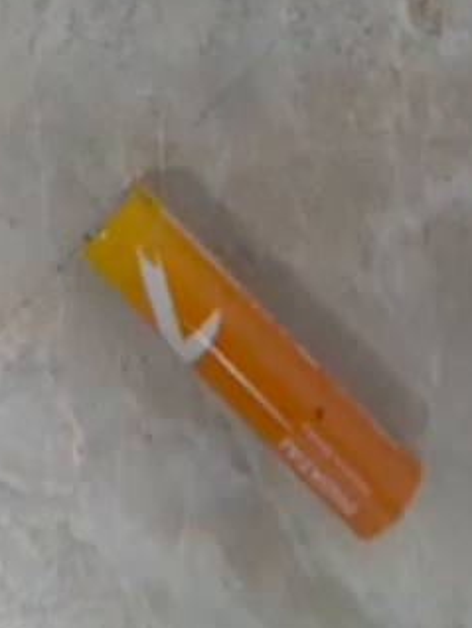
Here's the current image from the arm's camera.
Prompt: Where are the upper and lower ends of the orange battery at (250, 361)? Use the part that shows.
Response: (111, 215) and (399, 517)

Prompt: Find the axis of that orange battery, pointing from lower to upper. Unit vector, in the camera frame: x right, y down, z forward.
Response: [-0.71, -0.68, -0.18]

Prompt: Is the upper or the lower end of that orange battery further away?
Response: the lower end

